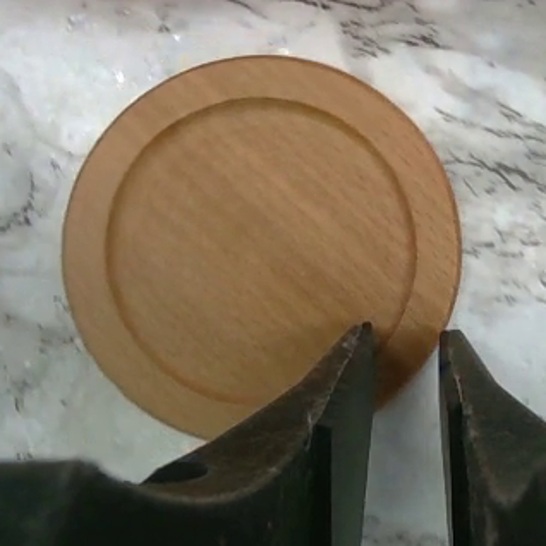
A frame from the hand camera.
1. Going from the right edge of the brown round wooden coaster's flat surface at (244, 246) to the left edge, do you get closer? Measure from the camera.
Nope
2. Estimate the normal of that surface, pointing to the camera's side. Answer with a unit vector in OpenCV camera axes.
x=-0.13, y=0.03, z=-0.99
